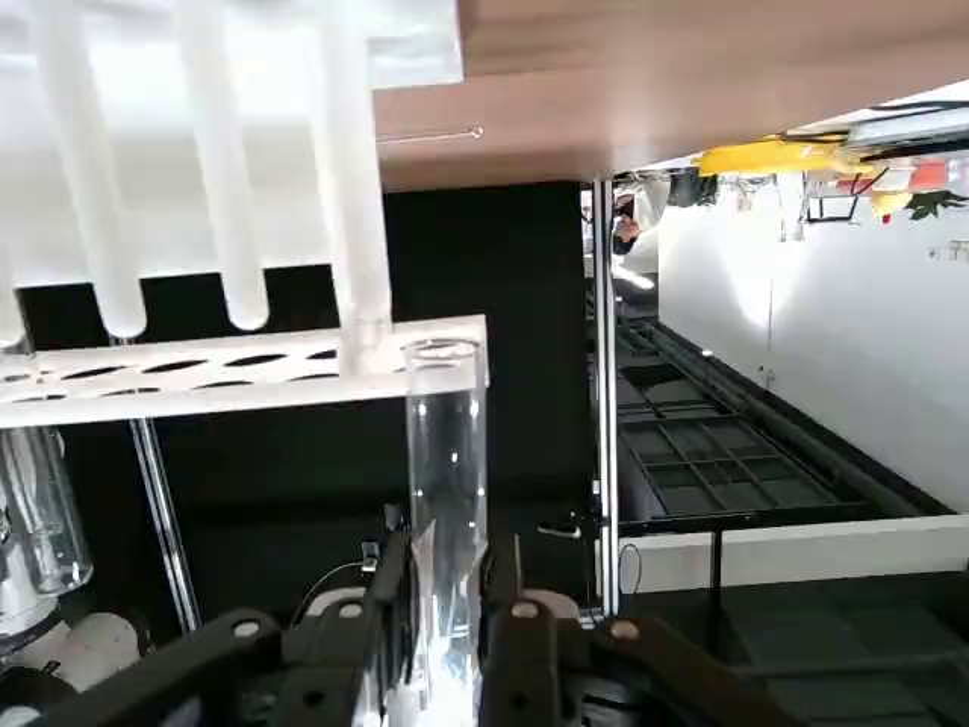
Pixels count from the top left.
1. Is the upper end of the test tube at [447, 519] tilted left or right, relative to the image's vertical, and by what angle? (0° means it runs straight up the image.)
0 degrees
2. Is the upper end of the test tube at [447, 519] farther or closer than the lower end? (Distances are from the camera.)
Closer
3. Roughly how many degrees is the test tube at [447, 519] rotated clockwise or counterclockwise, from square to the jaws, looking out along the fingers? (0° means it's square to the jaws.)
Clockwise by 1 degree
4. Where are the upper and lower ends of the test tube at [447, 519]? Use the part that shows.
[446, 339] and [449, 726]
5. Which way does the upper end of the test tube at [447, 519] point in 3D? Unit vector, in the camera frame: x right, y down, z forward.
[0.01, -0.99, -0.15]
